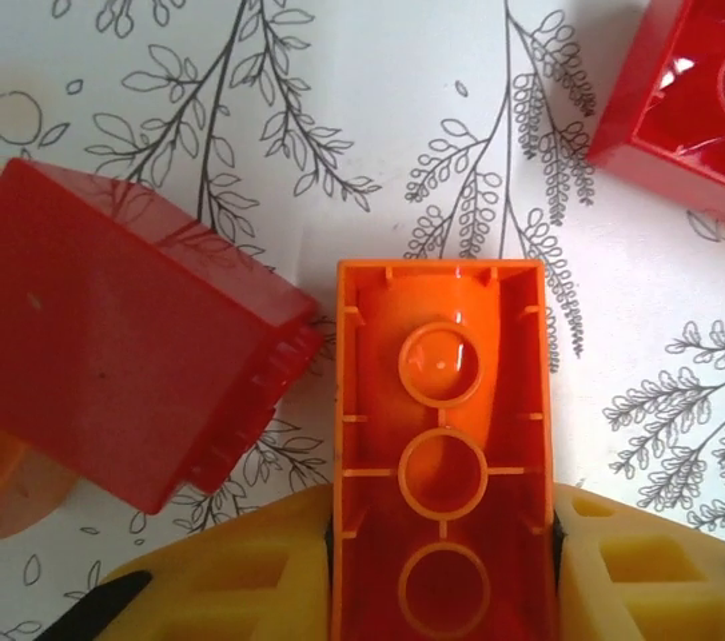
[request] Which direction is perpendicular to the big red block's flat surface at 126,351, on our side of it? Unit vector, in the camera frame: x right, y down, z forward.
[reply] [-0.09, 0.14, -0.99]
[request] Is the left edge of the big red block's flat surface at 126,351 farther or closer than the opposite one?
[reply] farther
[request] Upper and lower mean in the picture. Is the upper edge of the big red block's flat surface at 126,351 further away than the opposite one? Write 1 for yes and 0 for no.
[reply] 0
